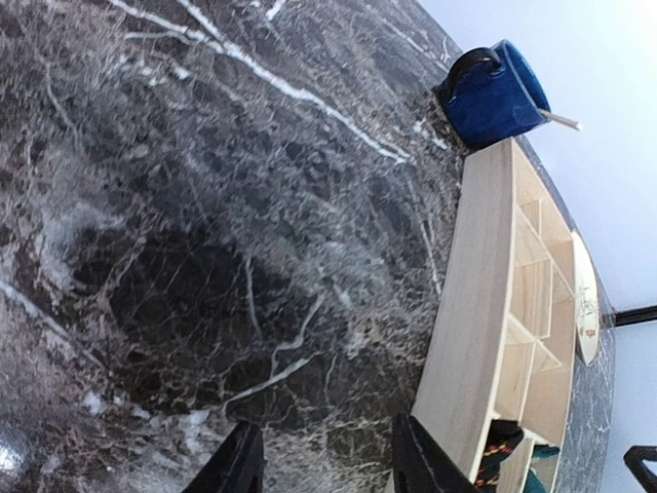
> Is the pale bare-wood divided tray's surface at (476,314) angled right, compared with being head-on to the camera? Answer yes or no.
no
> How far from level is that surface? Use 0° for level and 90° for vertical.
90°
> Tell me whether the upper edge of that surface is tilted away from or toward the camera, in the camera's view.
away from the camera
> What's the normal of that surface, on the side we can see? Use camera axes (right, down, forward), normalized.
[-0.73, -0.56, -0.39]
